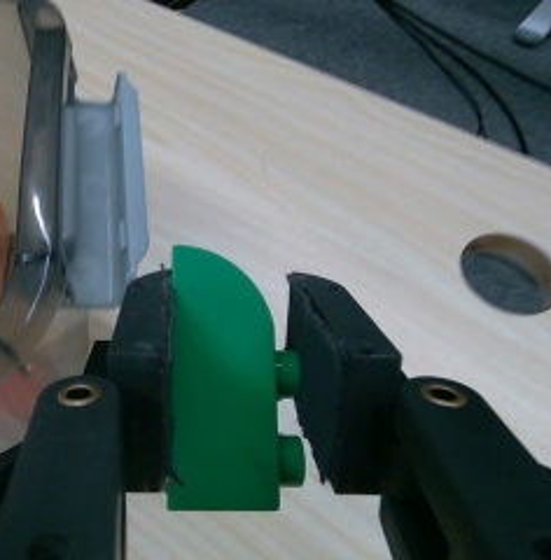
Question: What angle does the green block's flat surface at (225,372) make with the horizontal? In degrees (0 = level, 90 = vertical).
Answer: 9 degrees

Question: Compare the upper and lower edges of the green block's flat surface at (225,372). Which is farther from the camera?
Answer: upper

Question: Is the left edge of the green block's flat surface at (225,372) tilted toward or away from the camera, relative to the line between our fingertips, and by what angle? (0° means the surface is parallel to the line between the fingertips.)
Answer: away by 2 degrees

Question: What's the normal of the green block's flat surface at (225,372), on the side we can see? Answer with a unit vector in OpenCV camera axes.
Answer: x=0.13, y=-0.37, z=-0.92

